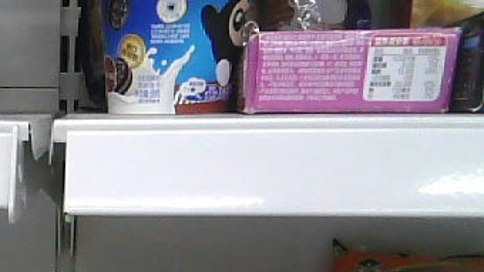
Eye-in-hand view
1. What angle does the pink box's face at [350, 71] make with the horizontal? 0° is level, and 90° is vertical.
88 degrees
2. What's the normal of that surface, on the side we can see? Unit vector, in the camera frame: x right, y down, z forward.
(0.06, 0.02, -1.00)
